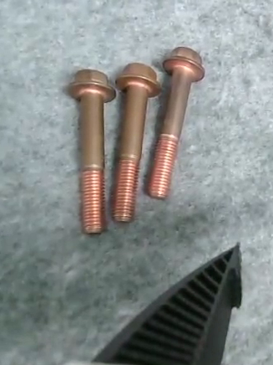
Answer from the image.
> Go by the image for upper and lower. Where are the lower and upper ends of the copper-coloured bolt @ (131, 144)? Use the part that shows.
(122, 221) and (140, 63)
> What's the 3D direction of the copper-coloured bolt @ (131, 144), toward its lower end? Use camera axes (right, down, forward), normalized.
x=-0.11, y=0.97, z=-0.23
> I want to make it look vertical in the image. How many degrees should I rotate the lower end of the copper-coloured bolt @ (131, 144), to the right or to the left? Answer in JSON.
{"turn": "right", "degrees": 7}
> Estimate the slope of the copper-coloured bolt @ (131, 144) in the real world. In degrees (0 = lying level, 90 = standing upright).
5 deg.
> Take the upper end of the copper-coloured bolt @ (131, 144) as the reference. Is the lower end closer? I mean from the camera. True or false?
True.
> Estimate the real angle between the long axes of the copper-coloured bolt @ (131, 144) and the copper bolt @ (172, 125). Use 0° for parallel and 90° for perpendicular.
7 deg.
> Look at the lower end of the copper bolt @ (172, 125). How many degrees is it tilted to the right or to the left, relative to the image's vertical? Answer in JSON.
{"direction": "left", "degrees": 12}
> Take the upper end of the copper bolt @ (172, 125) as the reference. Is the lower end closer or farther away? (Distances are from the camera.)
Closer.
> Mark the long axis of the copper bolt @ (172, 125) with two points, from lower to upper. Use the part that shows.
(156, 197) and (189, 48)
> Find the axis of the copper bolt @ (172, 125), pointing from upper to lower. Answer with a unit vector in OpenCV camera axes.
x=-0.22, y=0.95, z=-0.22
